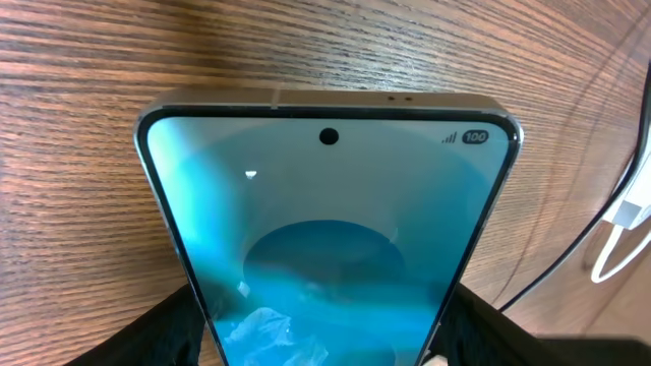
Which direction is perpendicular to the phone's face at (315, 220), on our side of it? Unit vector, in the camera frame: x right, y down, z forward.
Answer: [0.03, 0.57, -0.82]
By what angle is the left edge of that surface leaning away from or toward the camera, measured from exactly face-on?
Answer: 0°
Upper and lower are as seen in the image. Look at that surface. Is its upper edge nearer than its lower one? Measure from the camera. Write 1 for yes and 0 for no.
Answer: 1
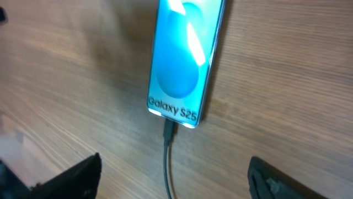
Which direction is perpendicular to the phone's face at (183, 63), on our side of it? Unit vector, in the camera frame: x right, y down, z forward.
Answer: [-0.52, 0.18, -0.83]
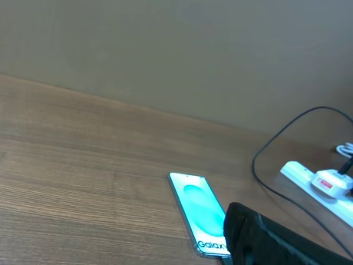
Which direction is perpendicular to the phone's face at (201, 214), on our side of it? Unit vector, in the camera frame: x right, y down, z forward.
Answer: [0.35, -0.83, -0.44]
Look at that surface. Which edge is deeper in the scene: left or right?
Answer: right
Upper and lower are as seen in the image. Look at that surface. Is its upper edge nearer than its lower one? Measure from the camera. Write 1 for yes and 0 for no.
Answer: 0
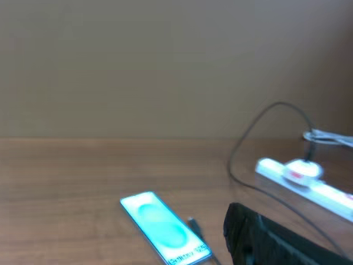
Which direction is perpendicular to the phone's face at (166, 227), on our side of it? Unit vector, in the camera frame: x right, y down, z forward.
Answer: [0.16, -0.90, -0.40]
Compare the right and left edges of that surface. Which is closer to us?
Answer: left
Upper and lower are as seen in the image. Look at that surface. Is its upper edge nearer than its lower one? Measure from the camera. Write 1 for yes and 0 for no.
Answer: 0
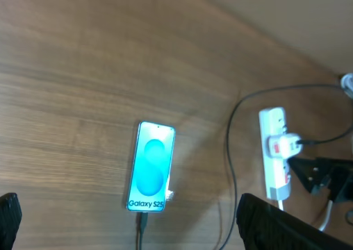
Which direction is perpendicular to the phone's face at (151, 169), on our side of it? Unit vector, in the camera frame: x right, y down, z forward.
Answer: [0.56, -0.02, -0.83]
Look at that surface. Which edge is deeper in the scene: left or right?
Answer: right
